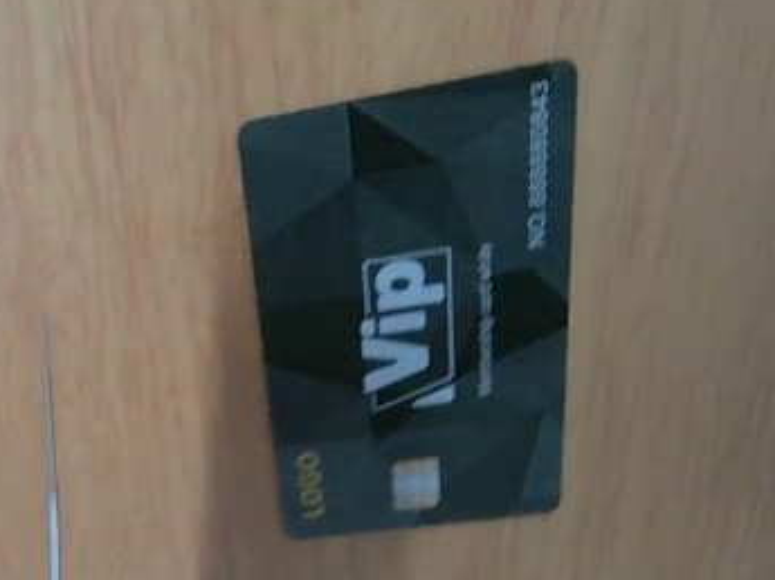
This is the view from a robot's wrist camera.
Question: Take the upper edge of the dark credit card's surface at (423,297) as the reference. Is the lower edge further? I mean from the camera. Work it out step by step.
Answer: Normal (right, down, forward): [0.20, 0.31, -0.93]
Result: Yes

